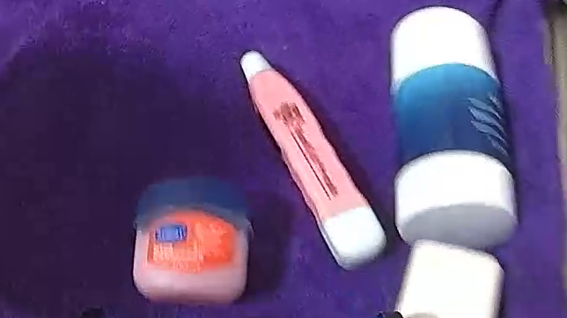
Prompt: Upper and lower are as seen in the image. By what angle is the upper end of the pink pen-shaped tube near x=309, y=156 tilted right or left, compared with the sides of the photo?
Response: Left by 30 degrees

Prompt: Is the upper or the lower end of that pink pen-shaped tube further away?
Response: The upper end

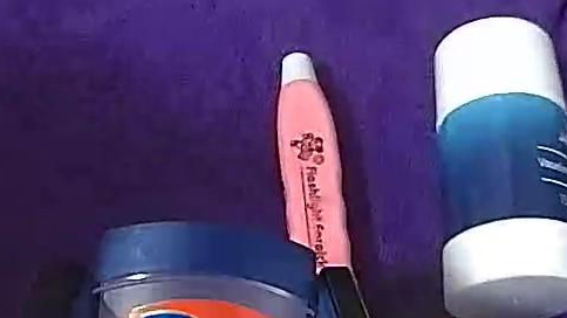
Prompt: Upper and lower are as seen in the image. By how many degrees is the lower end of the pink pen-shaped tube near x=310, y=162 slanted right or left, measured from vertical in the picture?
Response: Right by 7 degrees

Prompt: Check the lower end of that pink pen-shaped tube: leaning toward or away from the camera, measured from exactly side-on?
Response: Toward the camera

